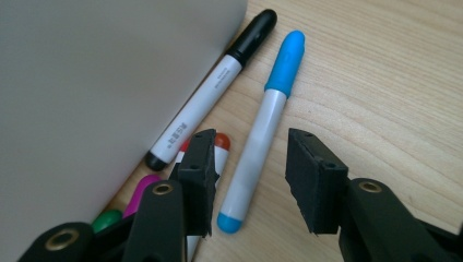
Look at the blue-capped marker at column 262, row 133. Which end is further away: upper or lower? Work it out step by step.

Ends: upper column 298, row 30; lower column 226, row 232
Axis, lower to upper (right, down, forward): [0.35, -0.92, 0.18]
Result: The upper end.

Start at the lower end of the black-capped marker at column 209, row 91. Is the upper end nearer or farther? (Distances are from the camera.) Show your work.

Ends: upper column 273, row 11; lower column 149, row 167
Axis, lower to upper (right, down, forward): [0.60, -0.79, 0.14]
Result: Farther.

